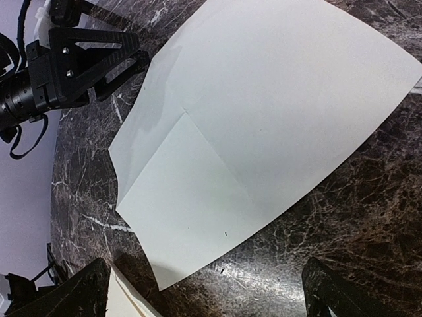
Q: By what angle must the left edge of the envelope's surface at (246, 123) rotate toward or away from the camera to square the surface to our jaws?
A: turn it 39° toward the camera
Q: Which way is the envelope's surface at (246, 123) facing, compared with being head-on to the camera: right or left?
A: left
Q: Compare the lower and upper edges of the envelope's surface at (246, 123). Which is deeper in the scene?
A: the upper edge
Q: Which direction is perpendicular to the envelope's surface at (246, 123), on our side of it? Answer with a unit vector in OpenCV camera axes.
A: x=-0.62, y=-0.11, z=-0.78
